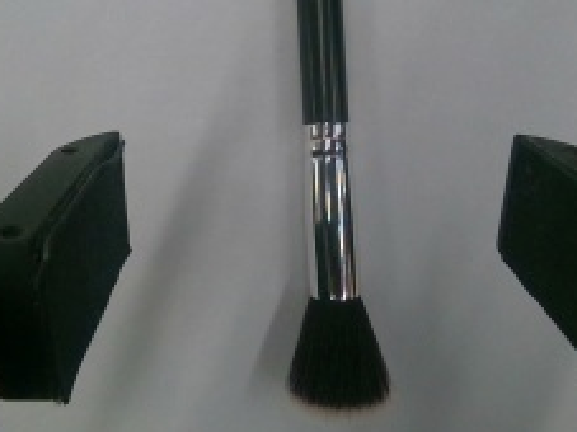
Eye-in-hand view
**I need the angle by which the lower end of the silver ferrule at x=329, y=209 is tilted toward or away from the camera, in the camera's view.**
2 degrees away from the camera

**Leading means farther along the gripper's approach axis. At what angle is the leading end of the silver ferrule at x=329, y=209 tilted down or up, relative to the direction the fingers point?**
69 degrees up

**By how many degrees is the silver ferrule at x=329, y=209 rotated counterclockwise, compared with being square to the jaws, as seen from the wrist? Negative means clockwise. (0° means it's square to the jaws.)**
2

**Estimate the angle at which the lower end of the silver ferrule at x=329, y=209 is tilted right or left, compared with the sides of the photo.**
3 degrees right

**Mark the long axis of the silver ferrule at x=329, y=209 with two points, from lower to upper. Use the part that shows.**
x=333, y=299 and x=325, y=122

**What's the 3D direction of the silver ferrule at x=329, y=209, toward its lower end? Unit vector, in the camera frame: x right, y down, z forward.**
x=0.04, y=1.00, z=0.04

